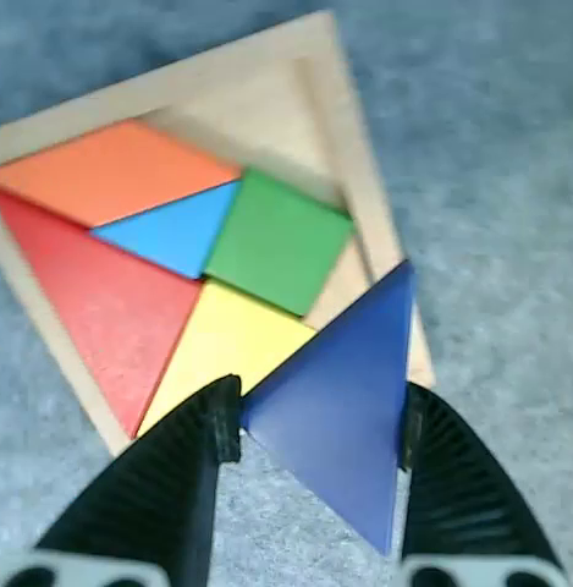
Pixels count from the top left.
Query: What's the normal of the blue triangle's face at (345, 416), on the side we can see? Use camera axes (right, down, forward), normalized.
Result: [-0.08, 0.26, -0.96]
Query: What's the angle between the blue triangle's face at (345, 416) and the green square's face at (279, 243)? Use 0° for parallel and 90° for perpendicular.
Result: 9 degrees
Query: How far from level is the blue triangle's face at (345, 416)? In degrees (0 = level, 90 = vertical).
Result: 10 degrees
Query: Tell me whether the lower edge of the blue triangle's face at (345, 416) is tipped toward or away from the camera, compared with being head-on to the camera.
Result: Away from the camera
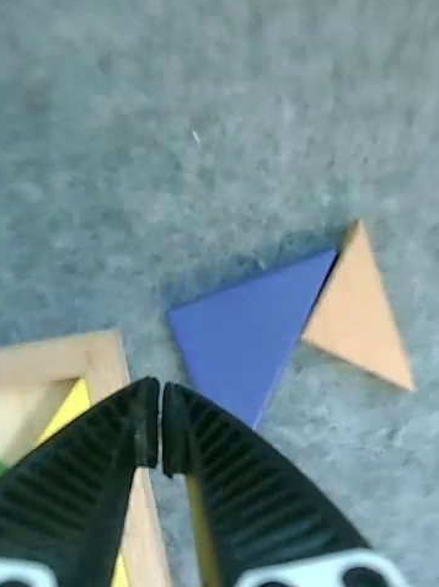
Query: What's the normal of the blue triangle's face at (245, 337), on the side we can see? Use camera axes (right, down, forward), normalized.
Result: [-0.01, 0.07, -1.00]
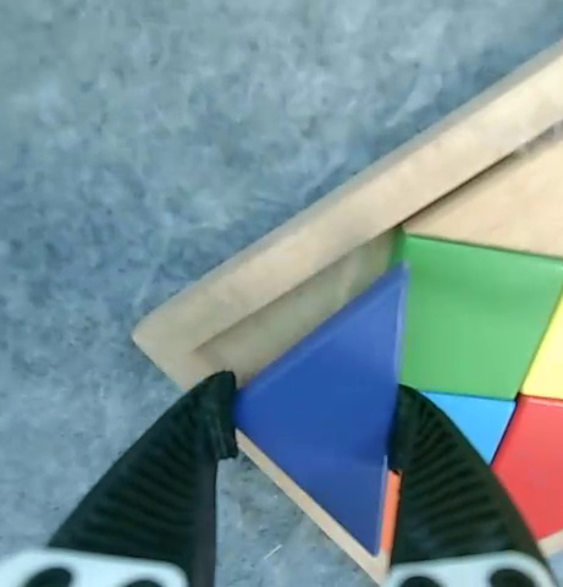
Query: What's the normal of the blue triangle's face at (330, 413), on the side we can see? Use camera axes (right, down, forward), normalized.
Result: [-0.08, 0.43, -0.90]
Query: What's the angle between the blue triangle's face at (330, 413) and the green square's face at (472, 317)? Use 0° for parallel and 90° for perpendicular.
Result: 4 degrees
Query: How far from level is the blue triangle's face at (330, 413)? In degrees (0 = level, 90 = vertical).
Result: 4 degrees
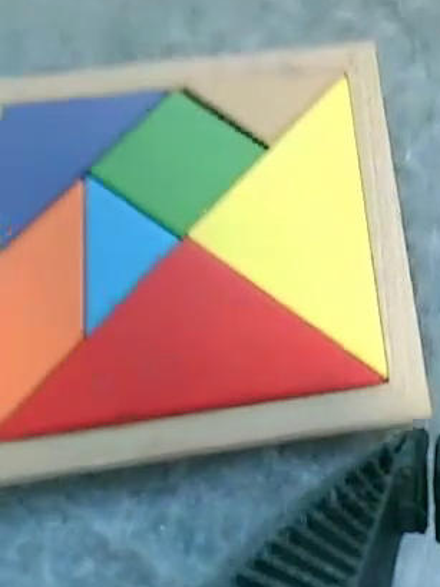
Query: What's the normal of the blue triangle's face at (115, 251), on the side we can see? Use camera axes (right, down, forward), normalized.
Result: [-0.29, -0.35, -0.89]
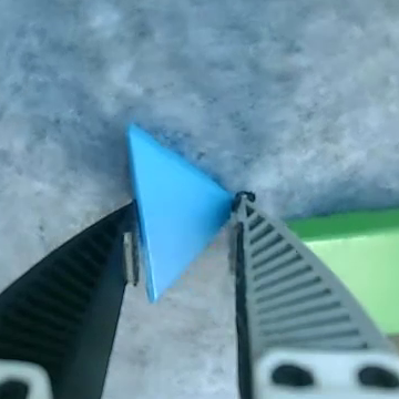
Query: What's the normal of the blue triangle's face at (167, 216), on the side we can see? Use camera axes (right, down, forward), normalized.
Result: [0.27, 0.41, -0.87]
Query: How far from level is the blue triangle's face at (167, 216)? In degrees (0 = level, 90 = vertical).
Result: 17 degrees
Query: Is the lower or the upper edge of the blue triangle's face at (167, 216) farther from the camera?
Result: The lower edge
